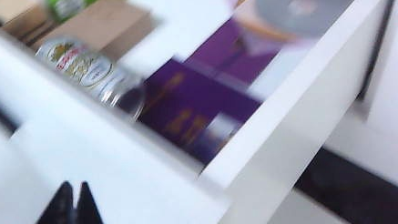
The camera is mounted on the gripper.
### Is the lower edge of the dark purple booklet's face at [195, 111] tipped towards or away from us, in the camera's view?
towards

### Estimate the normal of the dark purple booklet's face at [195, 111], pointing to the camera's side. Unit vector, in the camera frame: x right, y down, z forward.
(0.00, -0.67, -0.75)

